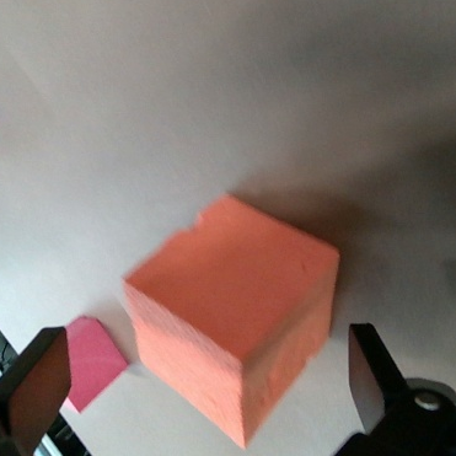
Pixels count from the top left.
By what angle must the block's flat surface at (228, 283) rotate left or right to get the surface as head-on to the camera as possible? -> turn it 9 degrees right
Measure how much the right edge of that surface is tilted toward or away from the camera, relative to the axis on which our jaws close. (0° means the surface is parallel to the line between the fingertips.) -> 6 degrees toward the camera
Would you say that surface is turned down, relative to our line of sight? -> no
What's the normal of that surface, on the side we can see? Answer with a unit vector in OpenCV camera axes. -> x=-0.12, y=-0.72, z=-0.68
